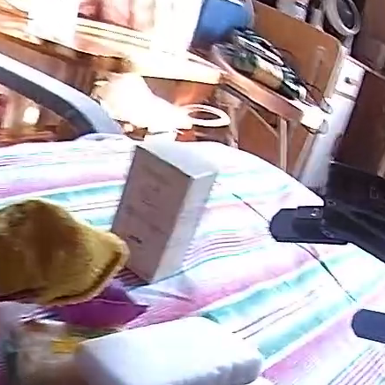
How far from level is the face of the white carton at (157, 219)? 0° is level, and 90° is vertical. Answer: 90°
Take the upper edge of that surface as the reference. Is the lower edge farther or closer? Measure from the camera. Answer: farther
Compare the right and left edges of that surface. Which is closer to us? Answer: right
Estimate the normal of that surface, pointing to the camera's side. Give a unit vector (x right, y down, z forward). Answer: x=-0.44, y=0.16, z=-0.88
